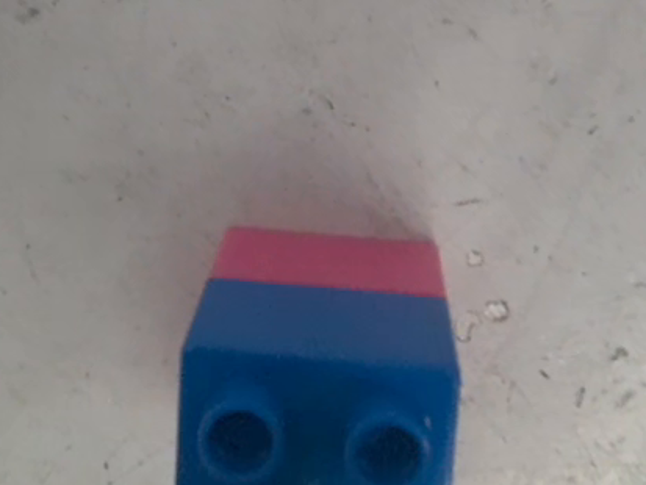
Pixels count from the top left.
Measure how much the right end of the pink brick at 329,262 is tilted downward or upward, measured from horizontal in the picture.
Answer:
5° downward.
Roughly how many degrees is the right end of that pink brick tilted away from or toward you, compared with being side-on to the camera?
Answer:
3° away from me.
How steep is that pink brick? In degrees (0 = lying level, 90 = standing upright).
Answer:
2°.
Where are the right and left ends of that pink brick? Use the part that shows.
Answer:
446,273 and 214,251
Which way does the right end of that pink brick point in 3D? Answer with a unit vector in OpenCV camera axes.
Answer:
(1.00, 0.08, 0.05)
